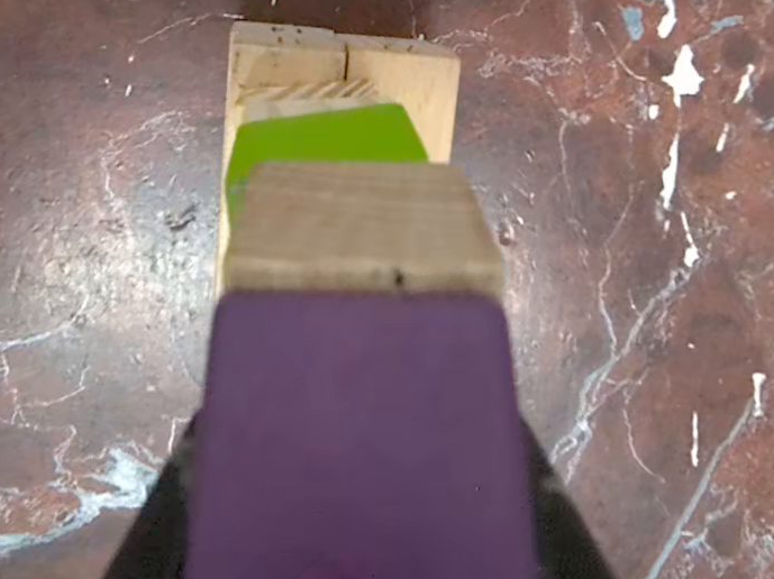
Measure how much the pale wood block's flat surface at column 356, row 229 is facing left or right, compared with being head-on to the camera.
0°

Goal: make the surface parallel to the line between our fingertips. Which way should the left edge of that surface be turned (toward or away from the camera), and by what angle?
0°

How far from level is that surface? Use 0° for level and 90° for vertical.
81°

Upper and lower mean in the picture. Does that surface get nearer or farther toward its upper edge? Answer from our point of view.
Farther

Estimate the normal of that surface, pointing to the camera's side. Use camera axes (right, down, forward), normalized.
x=0.02, y=-0.80, z=-0.60

